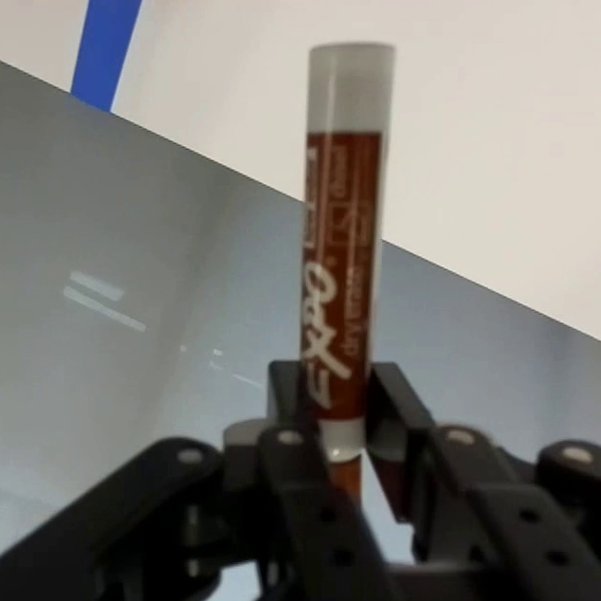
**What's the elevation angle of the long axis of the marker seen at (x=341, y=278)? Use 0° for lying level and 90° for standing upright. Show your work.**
Ends: upper (x=349, y=43); lower (x=335, y=500)
Axis, lower to upper (right, down, forward): x=0.01, y=-0.97, z=-0.23
Up: x=-0.21, y=0.81, z=-0.55
Result: 42°

